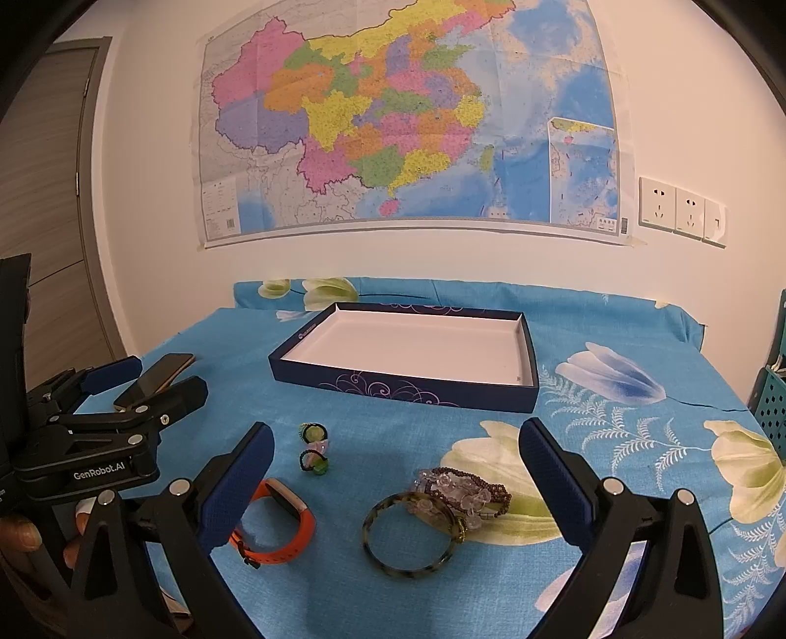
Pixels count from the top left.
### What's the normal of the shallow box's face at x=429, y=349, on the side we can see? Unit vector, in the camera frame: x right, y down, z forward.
x=-0.06, y=-0.91, z=-0.42

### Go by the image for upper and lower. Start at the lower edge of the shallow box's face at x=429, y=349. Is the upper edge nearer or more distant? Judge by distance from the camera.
more distant

